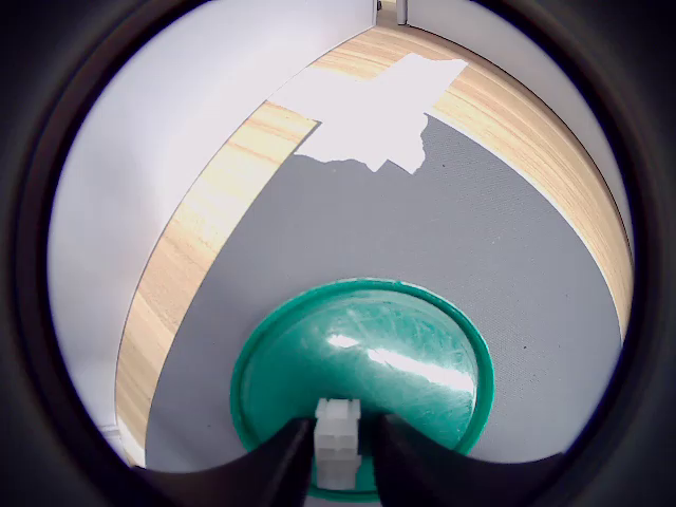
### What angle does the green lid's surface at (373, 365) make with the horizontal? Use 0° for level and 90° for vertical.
2 degrees

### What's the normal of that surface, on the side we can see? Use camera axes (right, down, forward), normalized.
x=-0.07, y=-0.21, z=-0.97

